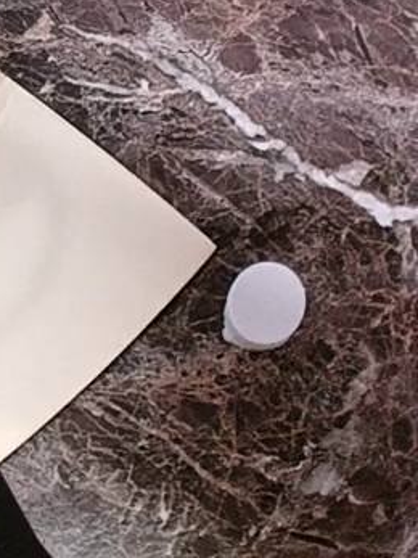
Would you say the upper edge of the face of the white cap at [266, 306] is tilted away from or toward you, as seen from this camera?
Away from me.

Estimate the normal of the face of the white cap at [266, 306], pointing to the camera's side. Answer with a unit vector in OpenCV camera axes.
(-0.08, -0.22, -0.97)

